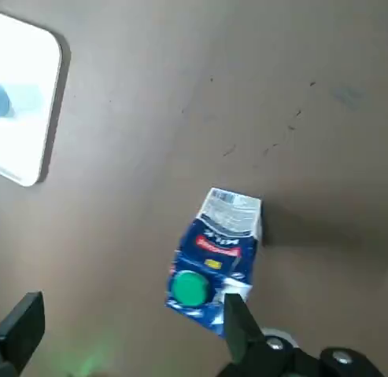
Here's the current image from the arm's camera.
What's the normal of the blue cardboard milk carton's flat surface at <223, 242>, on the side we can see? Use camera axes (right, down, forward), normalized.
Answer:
[0.21, -0.90, -0.39]
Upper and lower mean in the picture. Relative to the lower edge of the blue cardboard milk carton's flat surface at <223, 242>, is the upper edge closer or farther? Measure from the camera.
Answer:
Farther
